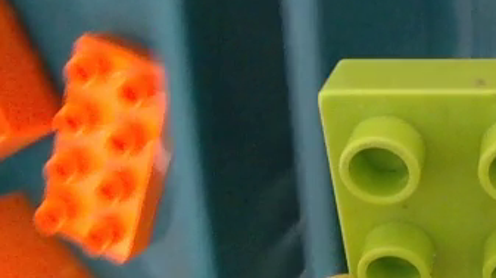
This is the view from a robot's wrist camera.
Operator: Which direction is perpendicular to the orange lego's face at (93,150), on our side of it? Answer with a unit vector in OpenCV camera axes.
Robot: (-0.47, 0.26, -0.85)
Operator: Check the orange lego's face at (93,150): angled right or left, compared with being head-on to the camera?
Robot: Left.
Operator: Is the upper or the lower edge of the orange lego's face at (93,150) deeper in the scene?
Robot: The lower edge.
